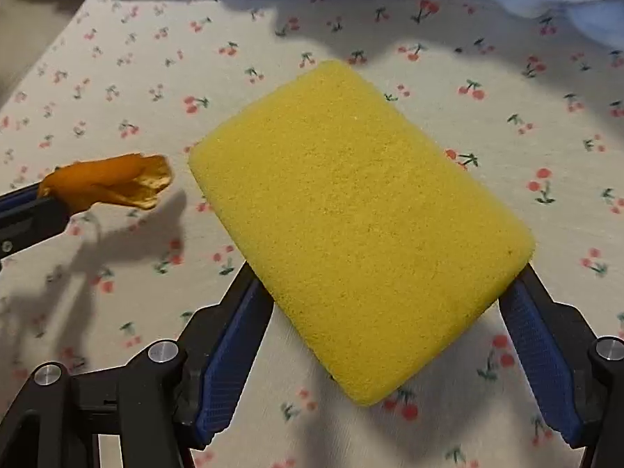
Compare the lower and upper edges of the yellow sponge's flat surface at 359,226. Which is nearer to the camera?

the lower edge

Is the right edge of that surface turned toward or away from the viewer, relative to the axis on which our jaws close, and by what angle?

toward the viewer by 3°

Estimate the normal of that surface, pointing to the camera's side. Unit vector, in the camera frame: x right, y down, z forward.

x=-0.21, y=-0.34, z=-0.91

